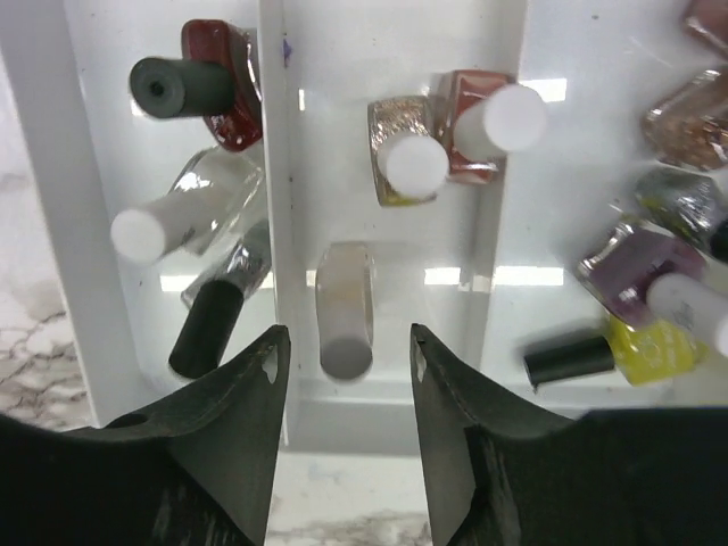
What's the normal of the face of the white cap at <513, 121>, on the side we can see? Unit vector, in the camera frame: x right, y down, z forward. (-0.02, 0.24, -0.97)
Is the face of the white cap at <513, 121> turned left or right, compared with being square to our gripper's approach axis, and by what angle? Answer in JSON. {"direction": "left", "degrees": 1}
